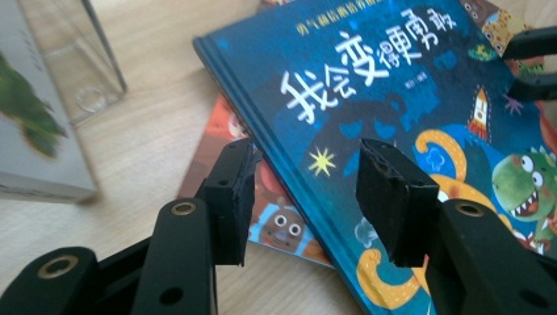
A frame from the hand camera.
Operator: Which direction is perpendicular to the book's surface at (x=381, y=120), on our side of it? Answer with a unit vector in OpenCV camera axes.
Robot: (0.27, -0.24, -0.93)
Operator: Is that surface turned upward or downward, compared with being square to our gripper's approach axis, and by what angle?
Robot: 32 degrees up.
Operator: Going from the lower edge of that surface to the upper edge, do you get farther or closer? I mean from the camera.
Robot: Farther.
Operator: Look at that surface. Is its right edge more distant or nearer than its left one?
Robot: More distant.
